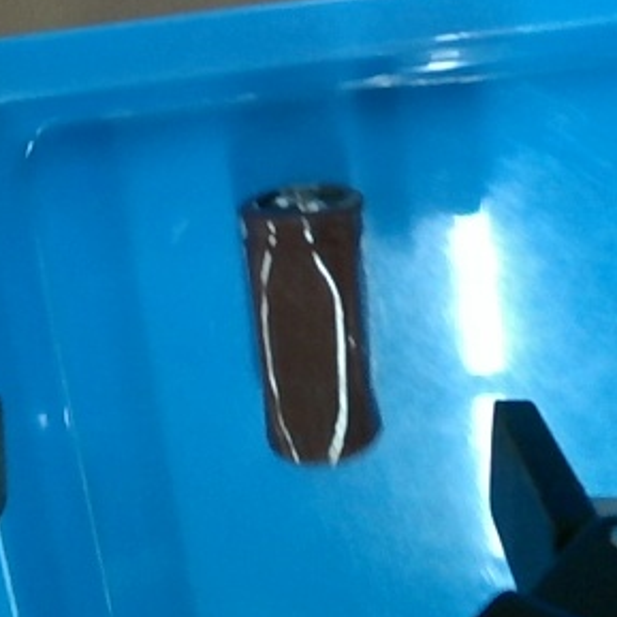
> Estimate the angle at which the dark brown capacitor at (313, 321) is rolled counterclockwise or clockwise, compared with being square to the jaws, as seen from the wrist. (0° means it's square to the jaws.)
CCW by 4 degrees
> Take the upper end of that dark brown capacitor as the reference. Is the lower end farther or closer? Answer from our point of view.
farther
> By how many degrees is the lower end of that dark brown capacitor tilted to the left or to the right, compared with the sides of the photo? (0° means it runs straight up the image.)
right by 5 degrees
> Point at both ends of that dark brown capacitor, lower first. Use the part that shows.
(325, 465) and (302, 186)
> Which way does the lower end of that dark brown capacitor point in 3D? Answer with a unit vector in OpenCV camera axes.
x=0.08, y=0.93, z=0.36
